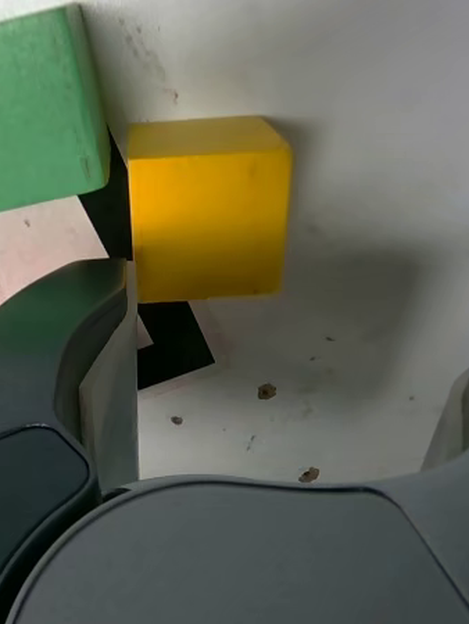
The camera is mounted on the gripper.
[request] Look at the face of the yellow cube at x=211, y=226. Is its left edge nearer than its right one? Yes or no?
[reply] Yes.
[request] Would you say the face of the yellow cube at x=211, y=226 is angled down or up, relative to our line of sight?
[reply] Down.
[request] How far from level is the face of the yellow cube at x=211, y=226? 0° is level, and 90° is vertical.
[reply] 2°.
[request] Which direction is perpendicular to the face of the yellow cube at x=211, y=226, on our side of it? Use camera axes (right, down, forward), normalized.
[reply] x=0.18, y=0.50, z=-0.85
